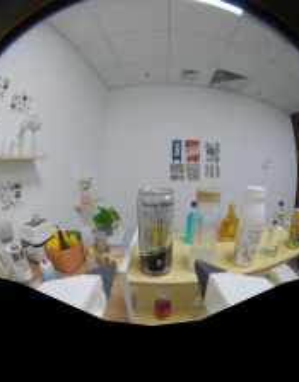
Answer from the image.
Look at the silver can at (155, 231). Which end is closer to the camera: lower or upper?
the upper end
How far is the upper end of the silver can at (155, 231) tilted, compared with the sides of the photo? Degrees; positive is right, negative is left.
1
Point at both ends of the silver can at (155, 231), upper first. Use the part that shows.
(156, 188) and (154, 275)
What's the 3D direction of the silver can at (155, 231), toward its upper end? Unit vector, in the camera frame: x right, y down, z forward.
[0.01, -0.99, -0.16]
